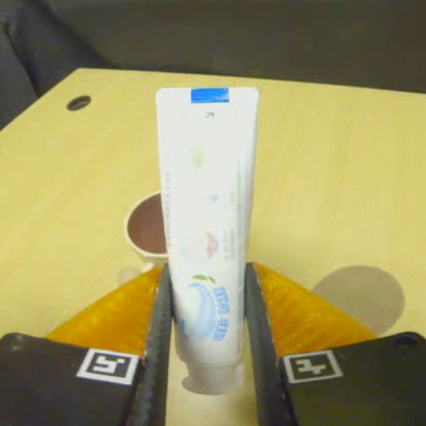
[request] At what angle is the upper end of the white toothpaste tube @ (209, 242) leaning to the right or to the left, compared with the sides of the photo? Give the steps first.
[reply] Ends: upper (206, 87); lower (213, 393)
Result: 1 degree to the left
